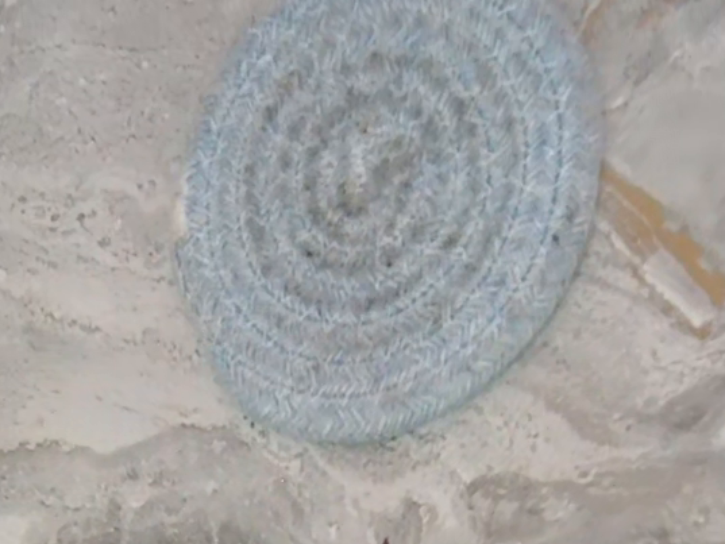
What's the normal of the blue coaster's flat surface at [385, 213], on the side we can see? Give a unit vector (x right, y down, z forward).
(-0.23, -0.46, -0.86)
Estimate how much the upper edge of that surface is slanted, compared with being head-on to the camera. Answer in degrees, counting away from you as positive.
30
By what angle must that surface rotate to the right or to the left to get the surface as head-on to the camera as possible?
turn it 14 degrees right
